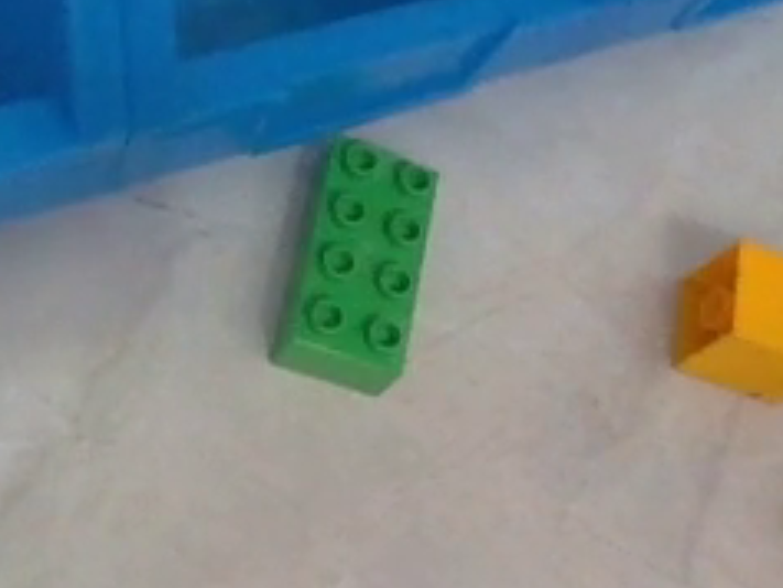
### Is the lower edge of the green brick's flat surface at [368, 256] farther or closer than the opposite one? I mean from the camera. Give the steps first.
Normal (right, down, forward): x=0.35, y=-0.39, z=-0.85
Result: closer

